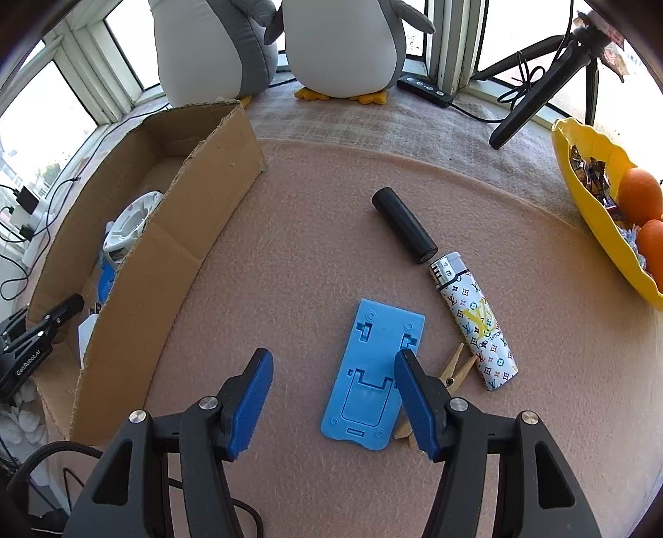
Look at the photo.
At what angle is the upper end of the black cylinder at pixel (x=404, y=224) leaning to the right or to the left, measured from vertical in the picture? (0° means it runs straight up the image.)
To the left by 37°

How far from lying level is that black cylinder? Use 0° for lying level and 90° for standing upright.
1°

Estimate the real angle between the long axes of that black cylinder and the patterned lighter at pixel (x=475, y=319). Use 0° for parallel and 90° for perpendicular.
5°

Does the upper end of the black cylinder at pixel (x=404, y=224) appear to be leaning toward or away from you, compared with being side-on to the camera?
Away from me

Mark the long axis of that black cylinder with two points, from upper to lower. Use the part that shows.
(x=377, y=190) and (x=429, y=259)

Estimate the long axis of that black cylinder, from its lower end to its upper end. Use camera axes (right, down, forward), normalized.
[-0.45, -0.80, 0.40]

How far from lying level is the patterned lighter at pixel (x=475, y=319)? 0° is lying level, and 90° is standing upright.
0°

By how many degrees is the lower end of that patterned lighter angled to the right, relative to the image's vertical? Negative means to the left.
26

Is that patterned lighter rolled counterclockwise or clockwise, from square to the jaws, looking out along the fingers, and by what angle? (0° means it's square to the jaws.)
Counterclockwise by 27°

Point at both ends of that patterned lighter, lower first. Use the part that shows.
(x=504, y=384) and (x=440, y=257)

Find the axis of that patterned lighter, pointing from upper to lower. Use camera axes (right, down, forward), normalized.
[0.37, 0.83, -0.43]

